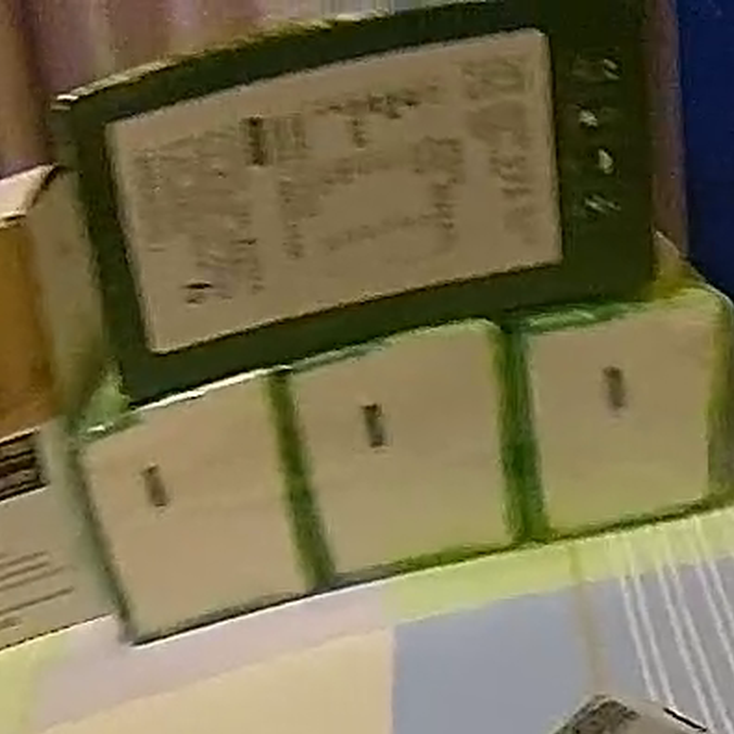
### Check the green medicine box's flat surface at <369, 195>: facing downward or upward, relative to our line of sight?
downward

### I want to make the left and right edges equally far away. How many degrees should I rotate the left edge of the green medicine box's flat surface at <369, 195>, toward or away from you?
turn it away from me by 2 deg

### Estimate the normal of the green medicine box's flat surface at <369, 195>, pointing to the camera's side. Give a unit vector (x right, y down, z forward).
[0.04, 0.29, -0.96]

